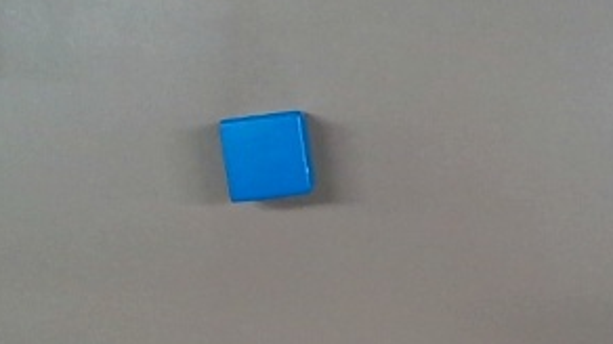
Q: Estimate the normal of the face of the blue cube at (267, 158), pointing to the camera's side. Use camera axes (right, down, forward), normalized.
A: [-0.08, 0.07, -0.99]
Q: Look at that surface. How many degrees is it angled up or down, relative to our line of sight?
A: Down by 3 deg
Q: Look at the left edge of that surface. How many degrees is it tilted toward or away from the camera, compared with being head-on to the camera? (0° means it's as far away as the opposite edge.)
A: Away from the camera by 7 deg
